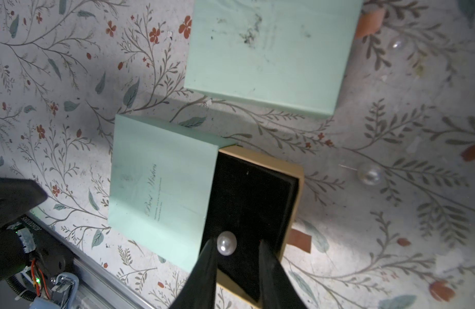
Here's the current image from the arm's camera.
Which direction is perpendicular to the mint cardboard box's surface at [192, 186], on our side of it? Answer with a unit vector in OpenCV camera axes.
x=-0.34, y=0.12, z=-0.93
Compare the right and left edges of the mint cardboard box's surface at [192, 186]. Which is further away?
left
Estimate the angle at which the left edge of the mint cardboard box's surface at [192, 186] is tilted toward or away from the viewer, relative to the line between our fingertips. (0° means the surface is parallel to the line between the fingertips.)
away by 19 deg
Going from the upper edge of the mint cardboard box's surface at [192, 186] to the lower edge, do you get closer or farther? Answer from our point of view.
farther
